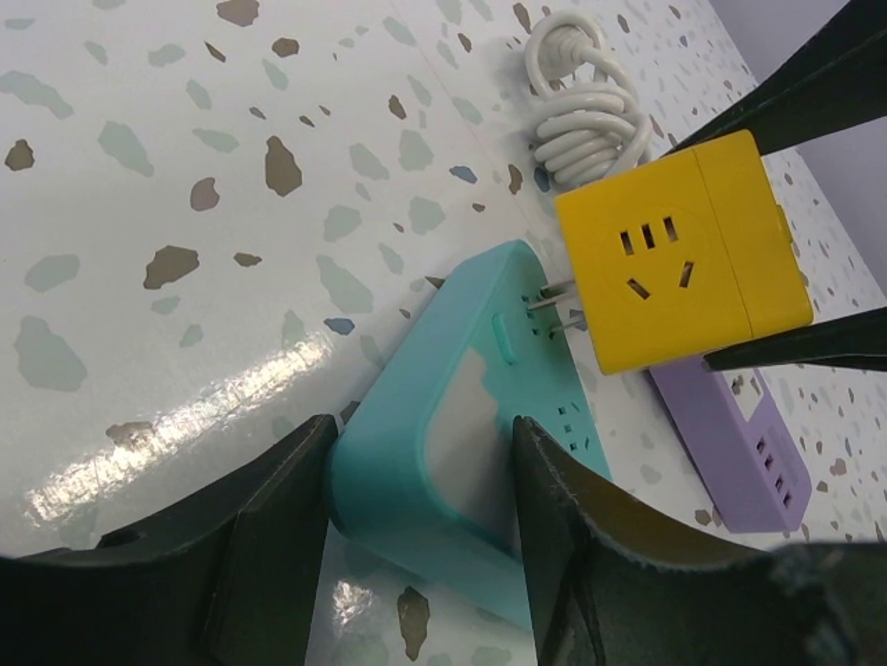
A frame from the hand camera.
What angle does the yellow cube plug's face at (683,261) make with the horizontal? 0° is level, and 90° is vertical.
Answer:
60°
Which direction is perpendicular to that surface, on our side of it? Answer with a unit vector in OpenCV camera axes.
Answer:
[-0.39, -0.07, -0.92]
